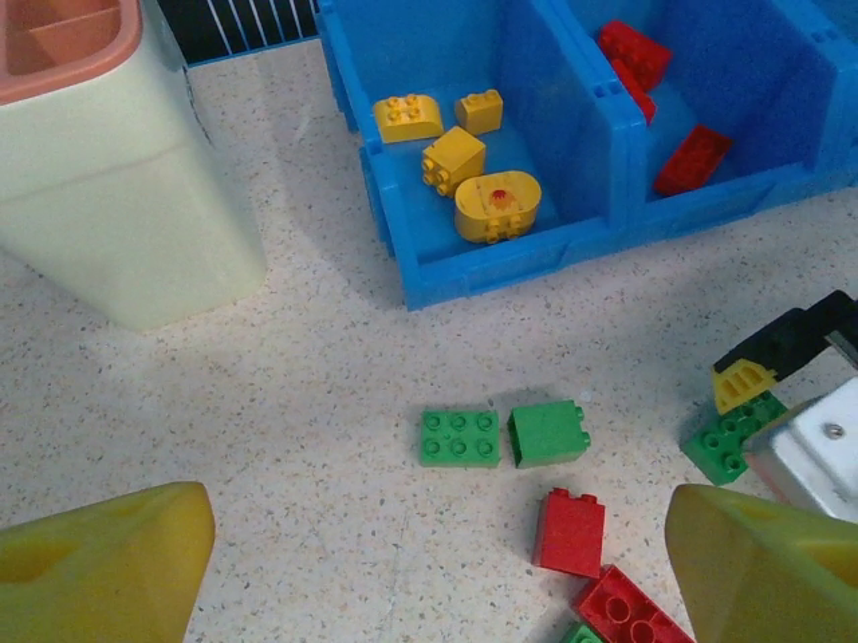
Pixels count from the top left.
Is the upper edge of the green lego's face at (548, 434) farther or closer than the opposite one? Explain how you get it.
Normal (right, down, forward): [-0.04, -0.42, -0.91]
Result: Farther.
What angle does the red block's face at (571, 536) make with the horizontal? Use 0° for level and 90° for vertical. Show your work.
Normal (right, down, forward): [-0.07, -0.38, -0.92]
Up: [-0.03, -0.43, -0.90]
Result: 4 degrees.
